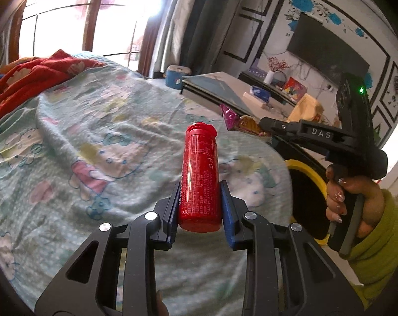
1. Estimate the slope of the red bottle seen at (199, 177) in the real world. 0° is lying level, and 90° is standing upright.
3 deg.
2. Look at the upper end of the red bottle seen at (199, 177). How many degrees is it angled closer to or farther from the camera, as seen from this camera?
38 deg farther.
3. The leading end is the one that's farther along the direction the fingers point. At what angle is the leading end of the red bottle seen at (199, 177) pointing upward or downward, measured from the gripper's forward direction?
32 deg up.
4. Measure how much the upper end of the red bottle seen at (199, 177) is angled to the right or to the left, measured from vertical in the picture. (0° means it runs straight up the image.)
0 deg.
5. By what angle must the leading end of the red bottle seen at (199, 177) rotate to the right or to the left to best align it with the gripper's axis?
0 deg.
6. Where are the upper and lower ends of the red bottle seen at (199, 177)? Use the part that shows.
(199, 122) and (200, 232)
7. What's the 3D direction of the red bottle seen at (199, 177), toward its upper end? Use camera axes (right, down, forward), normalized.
[0.00, -0.76, 0.65]
